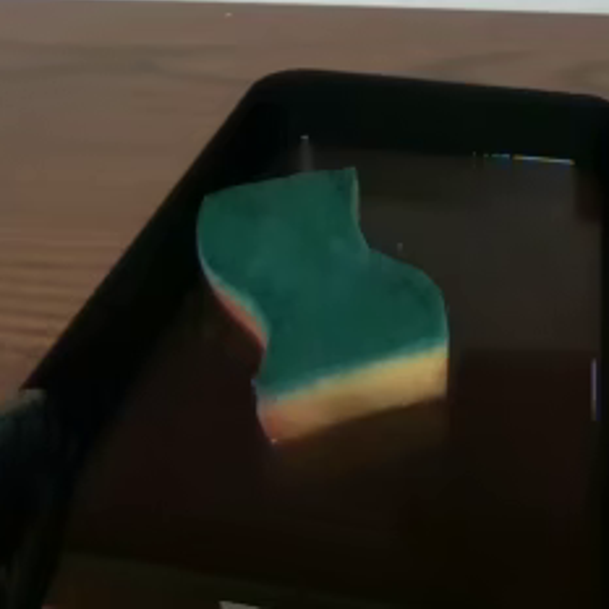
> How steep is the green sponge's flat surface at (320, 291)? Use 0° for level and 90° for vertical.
2 degrees
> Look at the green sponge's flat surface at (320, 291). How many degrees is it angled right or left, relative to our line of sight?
7 degrees left
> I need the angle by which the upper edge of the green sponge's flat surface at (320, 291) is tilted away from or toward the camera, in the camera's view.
47 degrees away from the camera
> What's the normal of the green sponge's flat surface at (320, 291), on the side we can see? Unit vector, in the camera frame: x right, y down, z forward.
(-0.09, -0.72, -0.69)
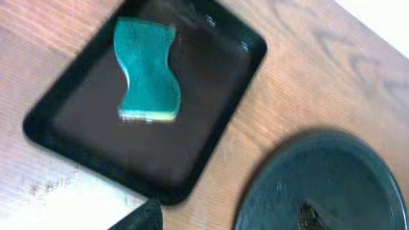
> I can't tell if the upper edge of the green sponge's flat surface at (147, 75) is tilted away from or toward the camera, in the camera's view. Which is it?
away from the camera
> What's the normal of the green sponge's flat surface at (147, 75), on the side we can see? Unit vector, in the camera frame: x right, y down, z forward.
(0.25, -0.14, -0.96)
